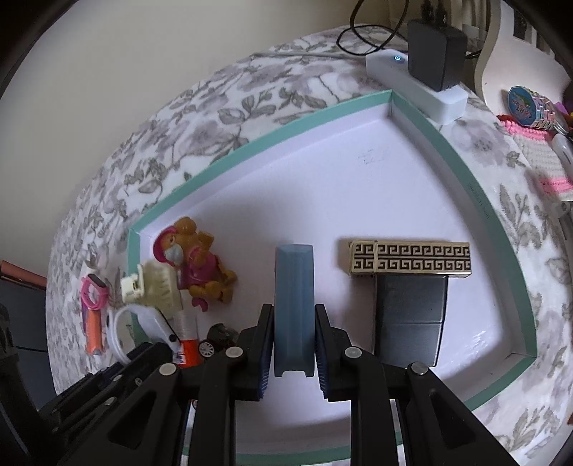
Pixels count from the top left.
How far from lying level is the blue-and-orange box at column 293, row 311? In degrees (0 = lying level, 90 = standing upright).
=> 2°
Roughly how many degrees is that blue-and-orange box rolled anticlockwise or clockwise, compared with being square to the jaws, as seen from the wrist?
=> clockwise by 2°
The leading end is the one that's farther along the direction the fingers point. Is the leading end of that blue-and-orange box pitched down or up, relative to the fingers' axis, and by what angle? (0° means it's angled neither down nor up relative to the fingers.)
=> up by 59°
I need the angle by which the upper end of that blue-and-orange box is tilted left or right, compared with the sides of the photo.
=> right by 2°
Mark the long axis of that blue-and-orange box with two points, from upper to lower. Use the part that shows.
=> column 296, row 244 and column 291, row 377
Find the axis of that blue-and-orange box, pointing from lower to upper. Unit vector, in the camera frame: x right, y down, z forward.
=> x=0.04, y=-0.93, z=0.36
